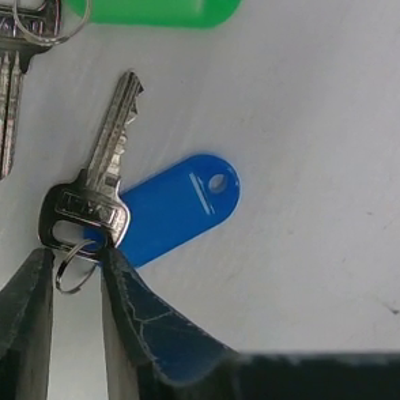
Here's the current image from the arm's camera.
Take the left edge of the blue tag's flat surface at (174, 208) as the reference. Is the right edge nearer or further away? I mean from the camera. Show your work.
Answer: Normal (right, down, forward): x=0.39, y=0.27, z=-0.88
Result: Further away
